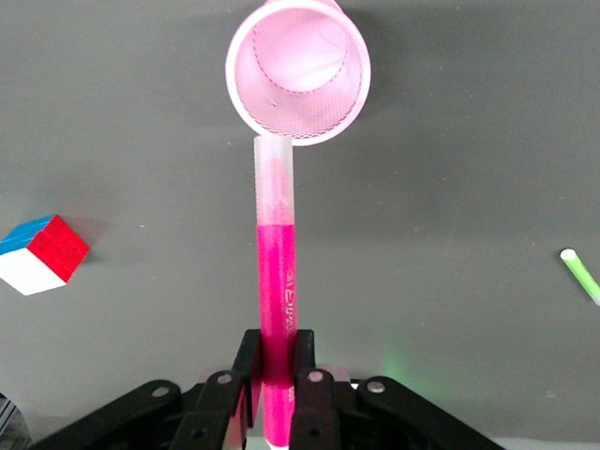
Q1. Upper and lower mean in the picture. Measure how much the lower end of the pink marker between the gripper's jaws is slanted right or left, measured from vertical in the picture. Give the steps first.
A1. Ends: lower column 279, row 448; upper column 275, row 135
Result: 1 deg right

